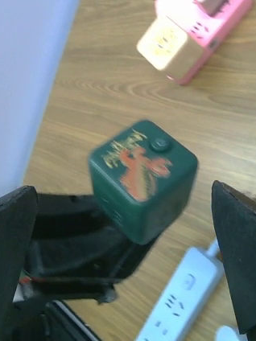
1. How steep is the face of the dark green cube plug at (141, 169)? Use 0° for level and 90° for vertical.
46 degrees
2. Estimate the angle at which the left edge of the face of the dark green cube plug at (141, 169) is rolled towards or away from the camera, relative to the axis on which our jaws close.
1 degree towards the camera
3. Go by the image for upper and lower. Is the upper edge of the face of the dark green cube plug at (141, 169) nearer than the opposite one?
no
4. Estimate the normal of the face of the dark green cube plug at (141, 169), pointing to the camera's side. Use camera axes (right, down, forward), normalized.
[-0.02, -0.56, -0.83]
